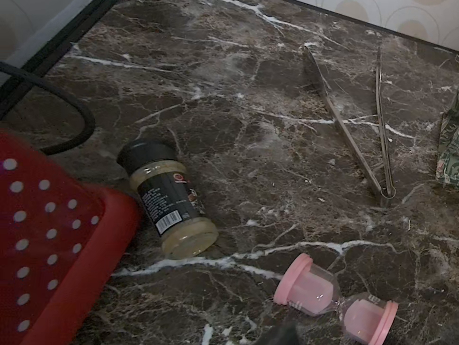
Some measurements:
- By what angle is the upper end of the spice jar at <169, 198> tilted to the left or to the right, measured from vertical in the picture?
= To the left by 26 deg
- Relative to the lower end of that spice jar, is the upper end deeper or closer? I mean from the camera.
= Deeper
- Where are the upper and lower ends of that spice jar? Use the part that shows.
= <140, 138> and <197, 253>
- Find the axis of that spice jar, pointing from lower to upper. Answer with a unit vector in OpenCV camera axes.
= (-0.38, -0.76, 0.52)
